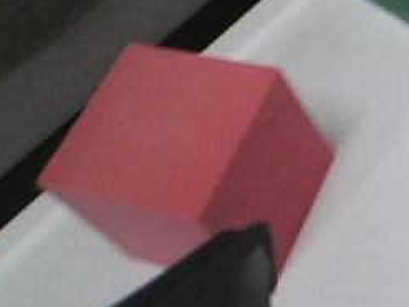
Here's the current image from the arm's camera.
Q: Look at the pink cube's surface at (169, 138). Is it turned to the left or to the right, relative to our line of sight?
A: left
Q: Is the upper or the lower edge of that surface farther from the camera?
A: upper
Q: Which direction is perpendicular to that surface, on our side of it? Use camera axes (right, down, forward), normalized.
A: [-0.40, -0.51, -0.76]
